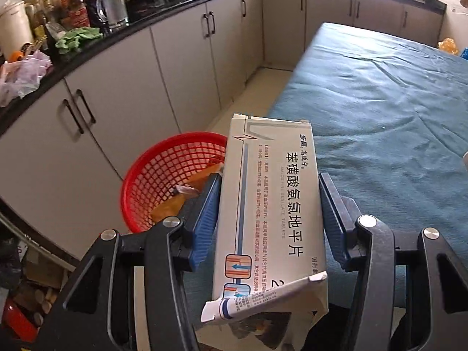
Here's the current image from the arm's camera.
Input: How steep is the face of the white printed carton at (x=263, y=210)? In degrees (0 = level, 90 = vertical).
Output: 12 degrees
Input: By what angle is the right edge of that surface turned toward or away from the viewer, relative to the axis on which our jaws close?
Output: away from the viewer by 4 degrees
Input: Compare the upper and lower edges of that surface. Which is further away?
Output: the upper edge
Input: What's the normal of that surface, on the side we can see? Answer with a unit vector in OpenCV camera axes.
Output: [-0.05, -0.43, -0.90]
